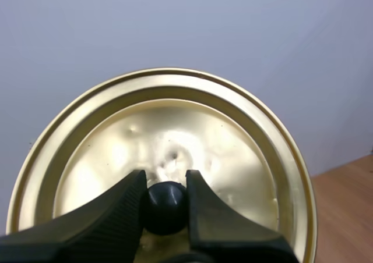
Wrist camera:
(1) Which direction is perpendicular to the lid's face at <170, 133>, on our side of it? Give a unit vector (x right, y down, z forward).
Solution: (0.04, -0.21, -0.98)
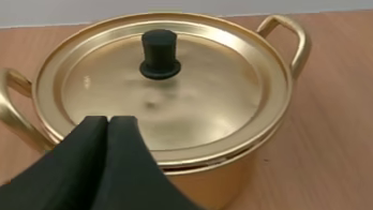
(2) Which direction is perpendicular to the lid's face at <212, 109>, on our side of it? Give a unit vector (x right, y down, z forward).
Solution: (0.04, -0.78, -0.62)
